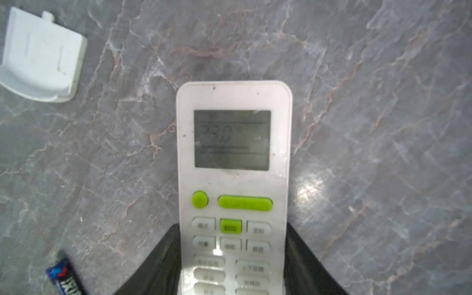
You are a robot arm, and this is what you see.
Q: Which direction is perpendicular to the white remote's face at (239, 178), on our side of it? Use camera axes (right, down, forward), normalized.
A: (-0.10, 0.14, -0.99)
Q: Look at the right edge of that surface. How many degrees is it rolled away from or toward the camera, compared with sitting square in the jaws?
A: Toward the camera by 8 degrees.
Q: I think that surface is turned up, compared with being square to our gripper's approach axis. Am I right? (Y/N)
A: Y
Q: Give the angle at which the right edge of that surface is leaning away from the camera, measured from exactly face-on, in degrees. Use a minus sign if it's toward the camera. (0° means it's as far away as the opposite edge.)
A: -5
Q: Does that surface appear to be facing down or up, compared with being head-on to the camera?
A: Down.
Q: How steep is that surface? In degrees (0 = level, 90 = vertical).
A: 1 degree.
